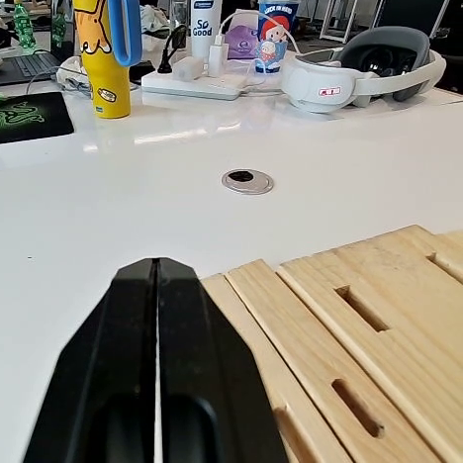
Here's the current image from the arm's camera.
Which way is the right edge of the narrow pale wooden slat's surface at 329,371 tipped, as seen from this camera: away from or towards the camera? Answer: Away
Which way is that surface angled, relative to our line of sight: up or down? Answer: Up
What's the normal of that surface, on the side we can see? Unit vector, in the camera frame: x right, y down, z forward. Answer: x=0.16, y=-0.80, z=-0.58
